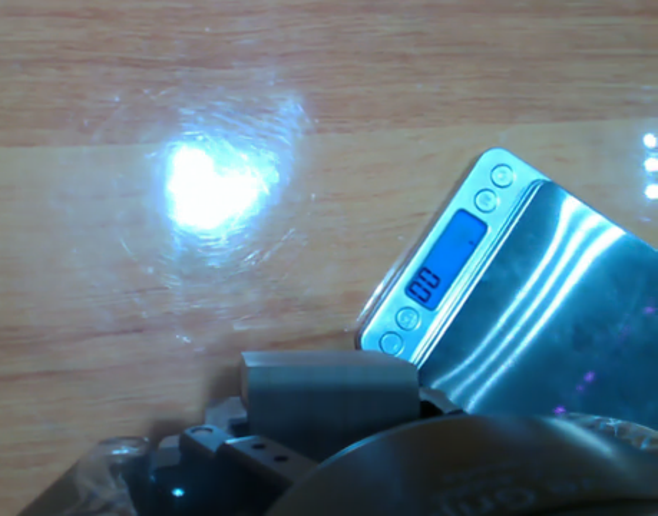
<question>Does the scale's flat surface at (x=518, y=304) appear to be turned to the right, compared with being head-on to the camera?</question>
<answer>Yes</answer>
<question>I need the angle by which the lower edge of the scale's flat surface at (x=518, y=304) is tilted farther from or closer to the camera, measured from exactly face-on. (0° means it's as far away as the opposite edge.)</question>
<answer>0 degrees</answer>
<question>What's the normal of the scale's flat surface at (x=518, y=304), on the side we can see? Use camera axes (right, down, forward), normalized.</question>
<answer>[0.14, -0.06, -0.99]</answer>
